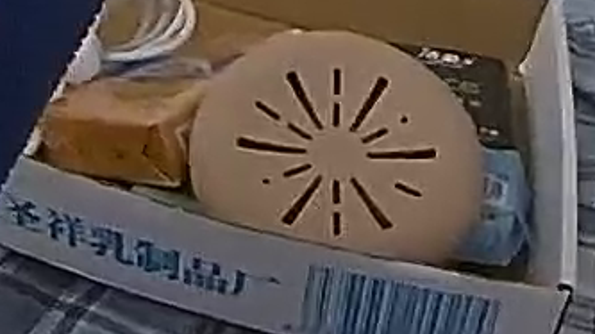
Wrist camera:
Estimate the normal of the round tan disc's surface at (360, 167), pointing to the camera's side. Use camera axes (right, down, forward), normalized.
x=0.01, y=-0.37, z=-0.93
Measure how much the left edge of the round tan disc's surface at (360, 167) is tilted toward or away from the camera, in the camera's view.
4 degrees toward the camera
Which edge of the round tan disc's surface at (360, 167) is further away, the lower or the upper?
the upper edge
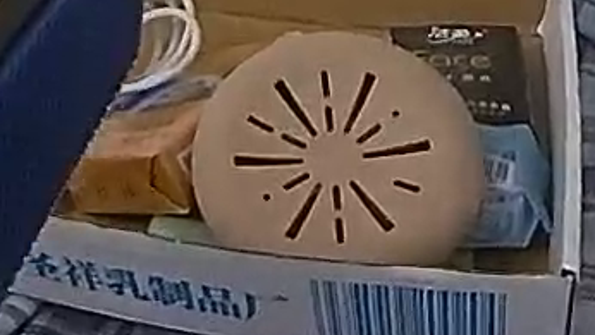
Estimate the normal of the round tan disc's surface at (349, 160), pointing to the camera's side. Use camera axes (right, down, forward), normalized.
x=-0.16, y=-0.32, z=-0.94
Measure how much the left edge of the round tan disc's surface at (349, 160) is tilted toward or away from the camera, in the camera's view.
7 degrees away from the camera
